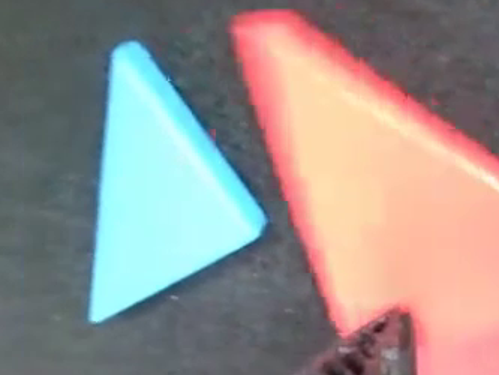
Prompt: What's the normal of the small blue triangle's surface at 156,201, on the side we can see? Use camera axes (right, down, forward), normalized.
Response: x=-0.37, y=0.41, z=-0.83

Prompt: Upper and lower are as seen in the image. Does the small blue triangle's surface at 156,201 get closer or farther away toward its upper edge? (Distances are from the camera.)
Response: closer

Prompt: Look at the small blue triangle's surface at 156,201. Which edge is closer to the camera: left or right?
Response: right

